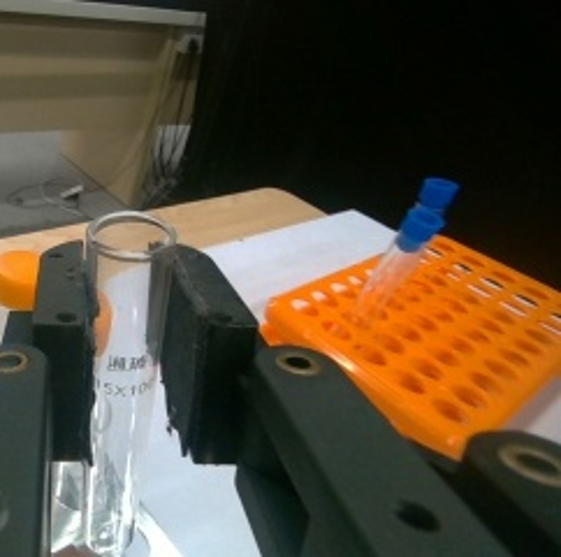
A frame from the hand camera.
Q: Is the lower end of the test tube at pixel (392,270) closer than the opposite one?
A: No
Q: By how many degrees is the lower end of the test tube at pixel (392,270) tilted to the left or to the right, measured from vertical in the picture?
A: Left by 33 deg
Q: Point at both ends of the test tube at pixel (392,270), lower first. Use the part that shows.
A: (356,325) and (431,210)
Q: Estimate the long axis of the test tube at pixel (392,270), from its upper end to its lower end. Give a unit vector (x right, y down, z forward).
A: [-0.28, 0.70, 0.66]
